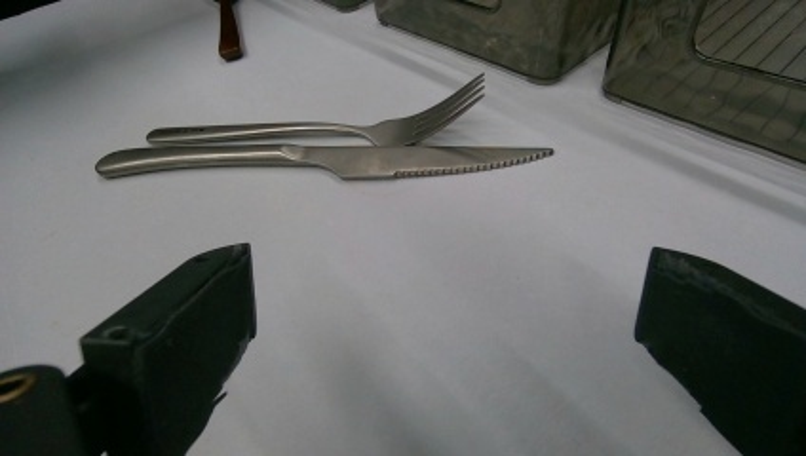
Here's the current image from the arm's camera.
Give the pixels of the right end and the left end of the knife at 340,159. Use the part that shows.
551,162 and 94,156

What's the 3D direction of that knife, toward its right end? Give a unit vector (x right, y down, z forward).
[0.98, 0.04, -0.18]

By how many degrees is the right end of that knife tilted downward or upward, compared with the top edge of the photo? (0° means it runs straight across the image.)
1° down

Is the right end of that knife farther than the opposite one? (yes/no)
No

